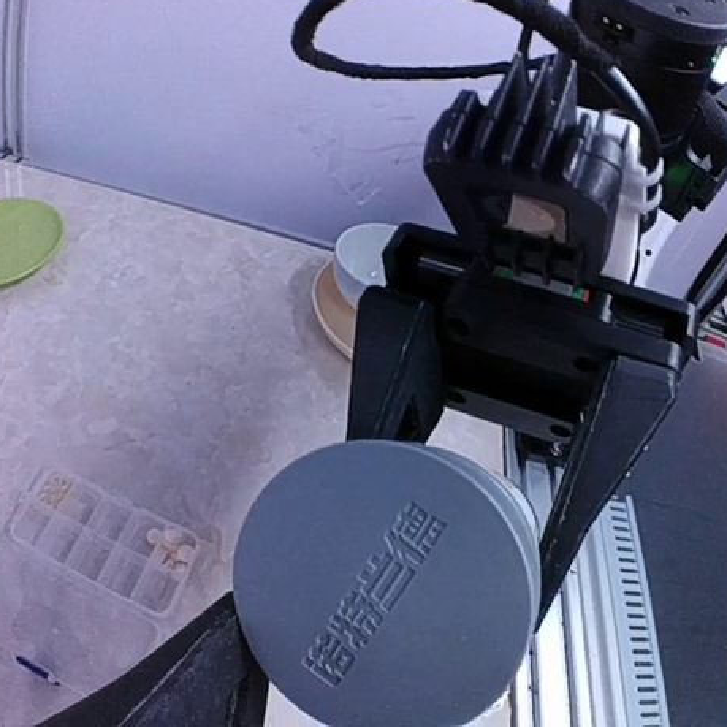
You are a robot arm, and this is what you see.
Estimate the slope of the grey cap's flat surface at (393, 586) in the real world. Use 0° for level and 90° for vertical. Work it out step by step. Normal (right, down, forward): (-0.28, -0.23, -0.93)
Up: (0.22, -0.68, -0.70)
Result: 41 deg
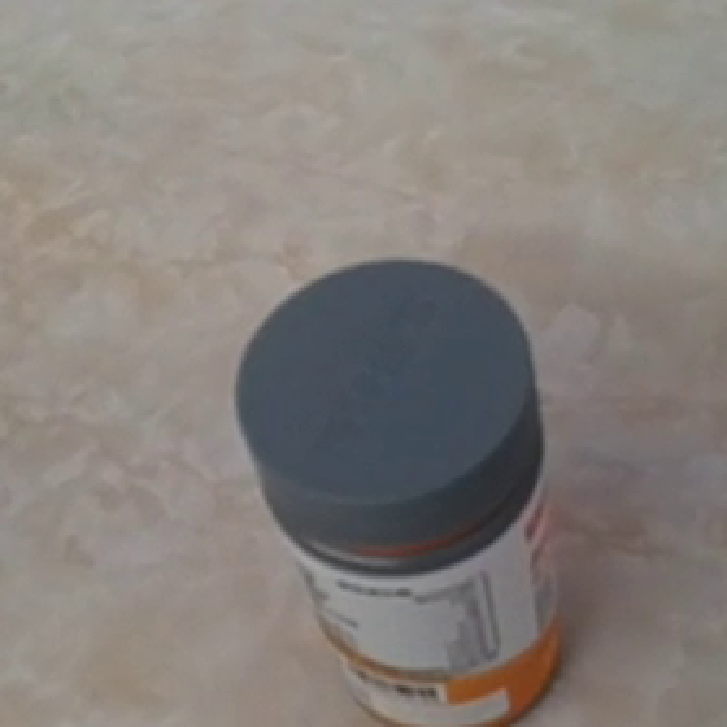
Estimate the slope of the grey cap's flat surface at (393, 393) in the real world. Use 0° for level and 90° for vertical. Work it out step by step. Normal (right, down, forward): (-0.18, -0.56, -0.81)
Up: (-0.15, -0.59, -0.79)
Result: 2 deg
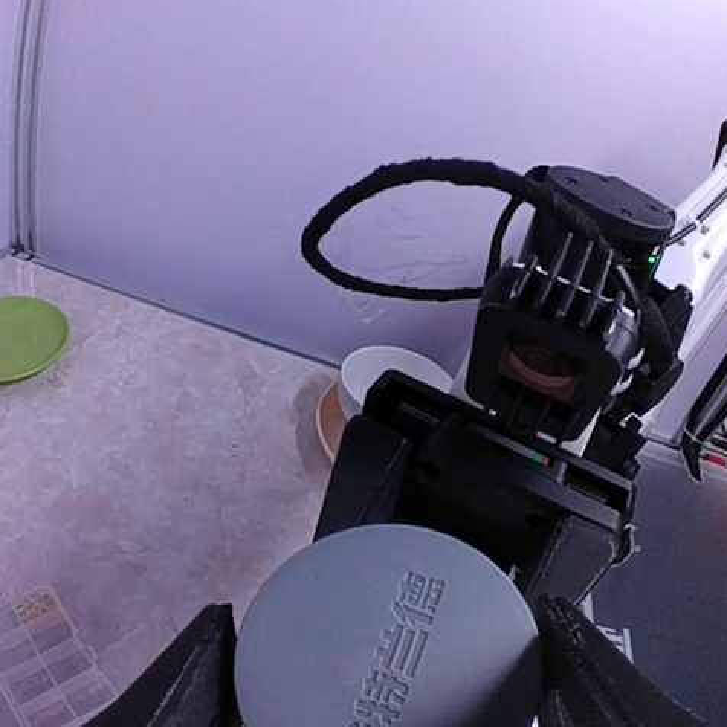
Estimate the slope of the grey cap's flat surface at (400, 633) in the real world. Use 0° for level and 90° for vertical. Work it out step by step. Normal (right, down, forward): (0.03, -0.53, -0.85)
Up: (0.25, -0.78, -0.57)
Result: 25 deg
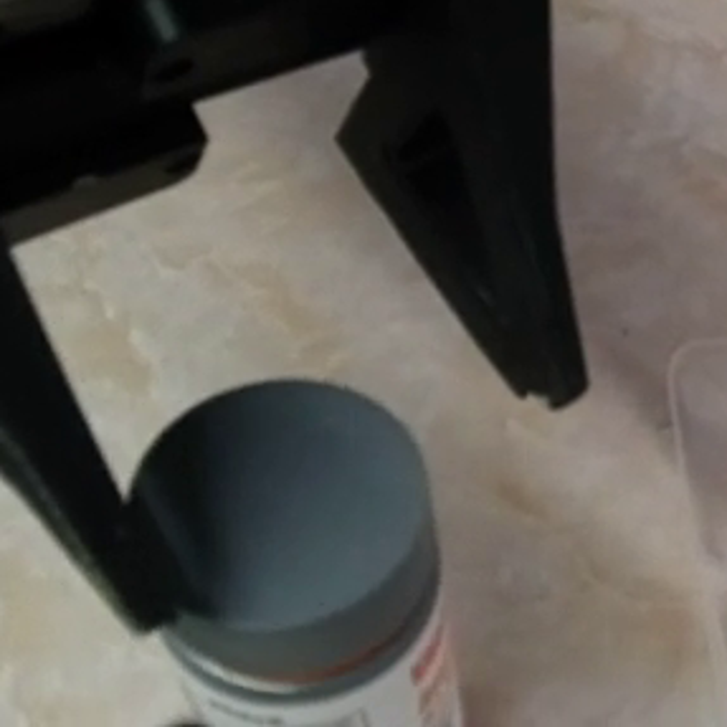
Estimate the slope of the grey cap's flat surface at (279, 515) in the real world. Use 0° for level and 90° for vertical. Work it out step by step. Normal (right, down, forward): (-0.06, -0.60, -0.80)
Up: (-0.10, -0.66, -0.74)
Result: 5 deg
